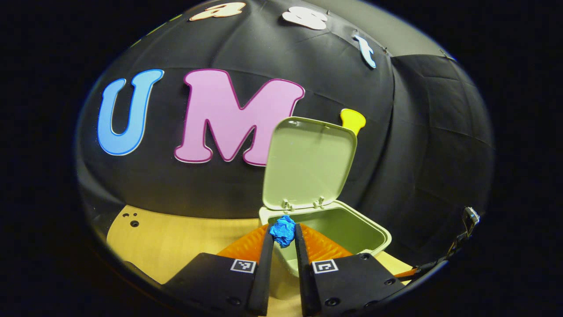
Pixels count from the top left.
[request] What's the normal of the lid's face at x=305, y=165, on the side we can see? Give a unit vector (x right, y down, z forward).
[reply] [0.30, 0.28, -0.91]
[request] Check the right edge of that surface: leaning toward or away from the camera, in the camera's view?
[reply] away
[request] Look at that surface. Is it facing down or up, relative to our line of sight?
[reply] down
